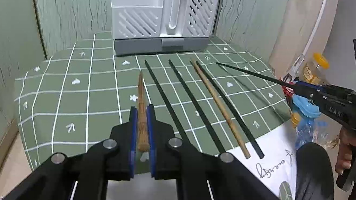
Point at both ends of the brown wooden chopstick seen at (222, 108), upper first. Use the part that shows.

(191, 60) and (248, 158)

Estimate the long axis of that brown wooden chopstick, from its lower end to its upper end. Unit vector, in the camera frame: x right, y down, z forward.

[-0.31, -0.73, 0.61]

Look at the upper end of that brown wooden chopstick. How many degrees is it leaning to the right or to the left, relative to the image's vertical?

left by 30 degrees

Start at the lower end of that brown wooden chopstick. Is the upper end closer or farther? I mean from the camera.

farther

